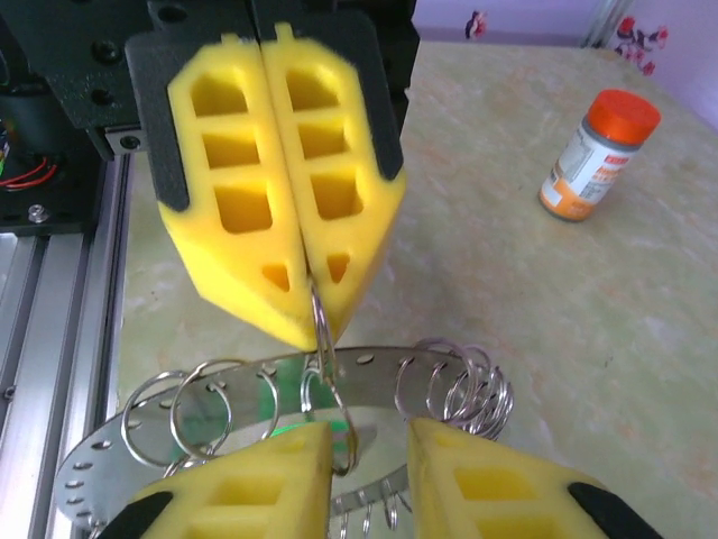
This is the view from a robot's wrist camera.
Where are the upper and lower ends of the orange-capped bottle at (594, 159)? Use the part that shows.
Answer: (637, 95) and (556, 215)
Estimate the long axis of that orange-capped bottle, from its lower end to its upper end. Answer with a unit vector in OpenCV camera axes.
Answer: [0.16, -0.64, -0.75]
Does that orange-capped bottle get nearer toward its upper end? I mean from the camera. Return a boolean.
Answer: True
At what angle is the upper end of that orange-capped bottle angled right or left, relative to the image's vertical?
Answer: 34° right.
